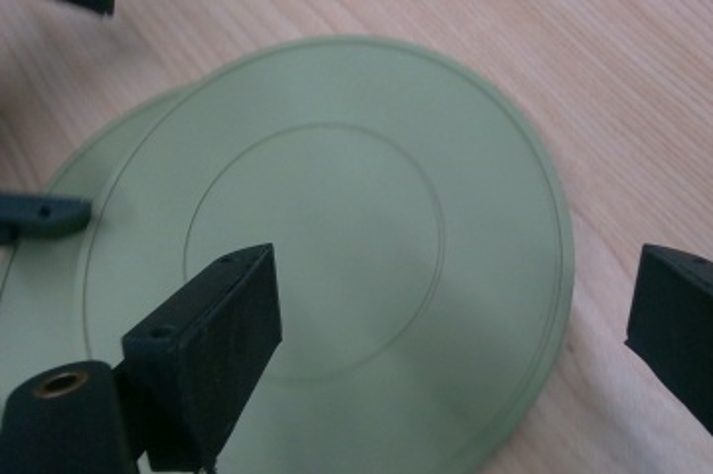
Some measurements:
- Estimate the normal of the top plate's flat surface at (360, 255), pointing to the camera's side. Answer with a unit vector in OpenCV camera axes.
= [-0.19, -0.31, -0.93]
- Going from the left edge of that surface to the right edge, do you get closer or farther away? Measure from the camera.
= Closer
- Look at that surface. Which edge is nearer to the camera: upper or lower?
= Lower
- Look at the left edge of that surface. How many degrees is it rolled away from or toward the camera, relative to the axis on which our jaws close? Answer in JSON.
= {"direction": "away", "degrees": 4}
